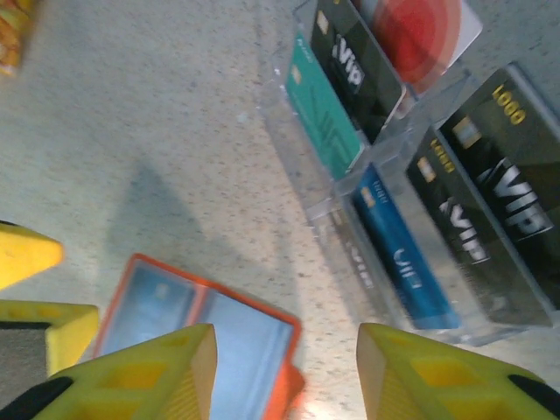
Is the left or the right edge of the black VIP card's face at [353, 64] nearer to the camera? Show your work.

Normal (right, down, forward): (-0.87, 0.24, -0.42)
Result: right

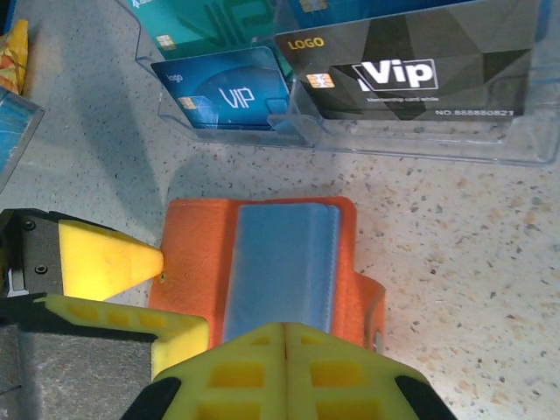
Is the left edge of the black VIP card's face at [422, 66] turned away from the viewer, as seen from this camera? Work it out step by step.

Normal (right, down, forward): (-0.37, 0.89, -0.26)
Result: yes

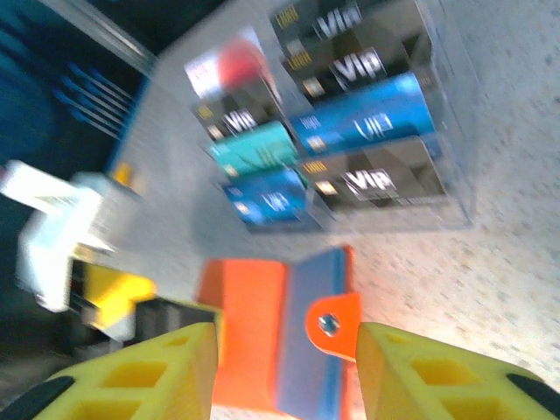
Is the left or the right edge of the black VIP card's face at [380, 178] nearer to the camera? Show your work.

Normal (right, down, forward): (-0.39, 0.77, -0.50)
Result: right

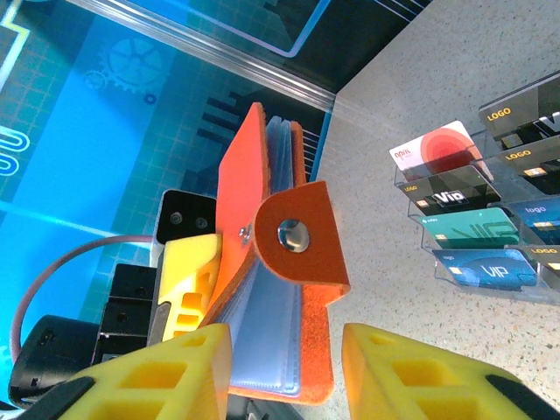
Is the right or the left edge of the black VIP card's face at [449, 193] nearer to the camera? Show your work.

Normal (right, down, forward): (-0.63, 0.72, -0.29)
Result: right

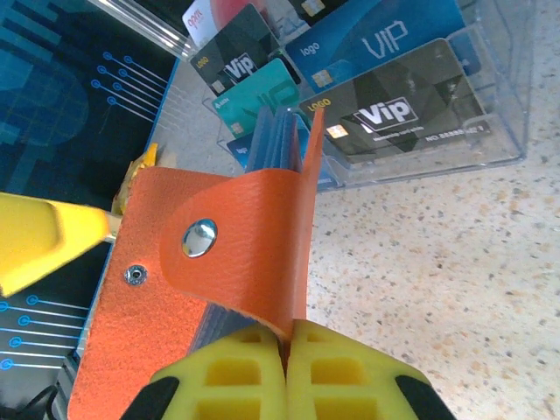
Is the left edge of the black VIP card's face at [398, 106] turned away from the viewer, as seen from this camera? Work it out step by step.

Normal (right, down, forward): (-0.42, 0.81, -0.41)
Result: yes

